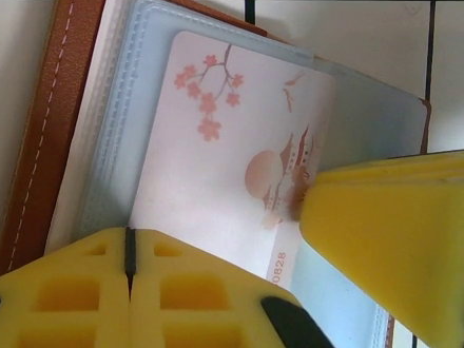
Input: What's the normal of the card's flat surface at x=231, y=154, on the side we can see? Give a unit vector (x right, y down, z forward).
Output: x=0.65, y=0.25, z=-0.72
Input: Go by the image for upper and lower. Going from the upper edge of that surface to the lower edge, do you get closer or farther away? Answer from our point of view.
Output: Farther away.
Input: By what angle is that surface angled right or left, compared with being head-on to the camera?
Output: 42 degrees right.
